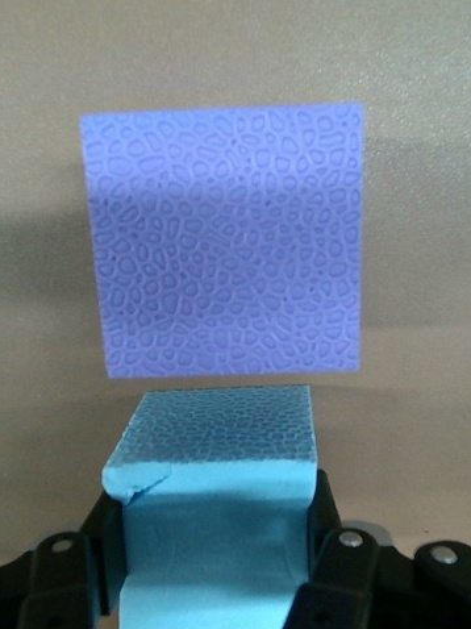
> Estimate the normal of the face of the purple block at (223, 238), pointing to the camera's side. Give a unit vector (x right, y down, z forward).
[-0.04, 0.27, -0.96]
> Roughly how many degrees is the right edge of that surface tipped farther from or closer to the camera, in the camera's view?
closer to the camera by 4 degrees
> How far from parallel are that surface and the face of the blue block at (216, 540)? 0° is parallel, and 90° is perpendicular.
7 degrees
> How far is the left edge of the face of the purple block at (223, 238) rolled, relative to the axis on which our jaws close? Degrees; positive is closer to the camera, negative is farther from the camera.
-1
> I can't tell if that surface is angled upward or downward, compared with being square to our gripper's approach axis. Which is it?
downward
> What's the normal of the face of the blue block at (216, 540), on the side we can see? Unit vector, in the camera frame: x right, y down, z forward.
[-0.07, 0.15, -0.99]
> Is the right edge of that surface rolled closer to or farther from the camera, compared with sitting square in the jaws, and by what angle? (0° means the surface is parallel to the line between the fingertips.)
closer to the camera by 2 degrees
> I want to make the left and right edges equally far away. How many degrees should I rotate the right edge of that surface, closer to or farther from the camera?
turn it farther from the camera by 6 degrees
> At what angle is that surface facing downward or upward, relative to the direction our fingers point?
downward by 2 degrees
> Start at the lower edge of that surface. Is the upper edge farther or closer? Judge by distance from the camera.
closer
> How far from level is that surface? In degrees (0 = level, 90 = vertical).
6 degrees
